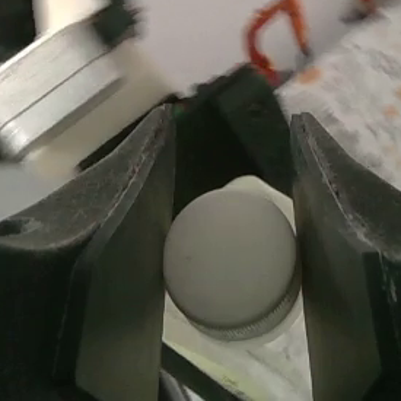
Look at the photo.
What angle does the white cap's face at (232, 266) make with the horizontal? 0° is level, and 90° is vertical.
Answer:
37 degrees.
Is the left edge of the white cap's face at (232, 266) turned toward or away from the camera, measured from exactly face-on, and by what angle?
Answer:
0 degrees.
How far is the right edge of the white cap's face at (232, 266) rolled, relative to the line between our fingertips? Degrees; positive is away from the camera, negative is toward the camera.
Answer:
0
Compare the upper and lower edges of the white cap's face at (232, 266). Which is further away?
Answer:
Upper.
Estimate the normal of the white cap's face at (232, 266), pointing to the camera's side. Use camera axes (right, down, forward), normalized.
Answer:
(-0.06, -0.28, -0.96)
